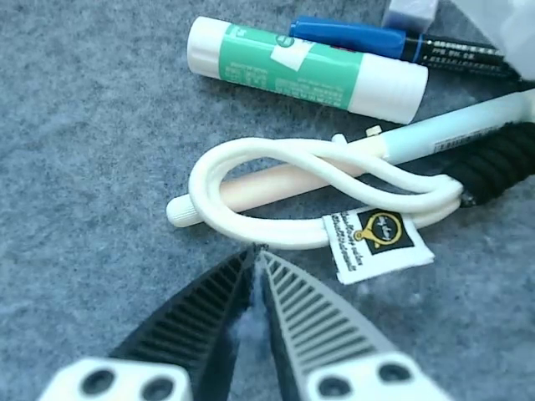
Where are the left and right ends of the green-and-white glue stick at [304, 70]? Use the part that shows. [187, 41] and [421, 99]
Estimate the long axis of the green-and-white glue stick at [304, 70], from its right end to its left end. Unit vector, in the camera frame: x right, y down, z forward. [-0.96, -0.26, 0.07]
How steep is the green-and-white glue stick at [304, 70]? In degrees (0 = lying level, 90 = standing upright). 1°
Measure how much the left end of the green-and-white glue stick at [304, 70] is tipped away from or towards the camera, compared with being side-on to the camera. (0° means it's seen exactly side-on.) away from the camera by 4°
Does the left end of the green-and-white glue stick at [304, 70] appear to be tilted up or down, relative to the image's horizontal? up
